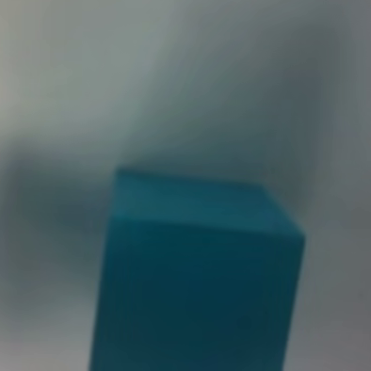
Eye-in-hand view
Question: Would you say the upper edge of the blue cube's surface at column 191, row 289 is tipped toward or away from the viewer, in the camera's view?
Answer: Toward the viewer

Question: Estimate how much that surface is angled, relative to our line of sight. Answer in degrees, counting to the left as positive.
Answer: -7

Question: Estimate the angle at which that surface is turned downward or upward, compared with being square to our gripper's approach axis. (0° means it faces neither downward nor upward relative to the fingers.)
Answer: Upward by 17°

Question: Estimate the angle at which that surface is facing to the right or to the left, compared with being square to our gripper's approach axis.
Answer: To the right by 2°

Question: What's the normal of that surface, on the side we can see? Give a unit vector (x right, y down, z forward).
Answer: x=0.11, y=0.16, z=-0.98

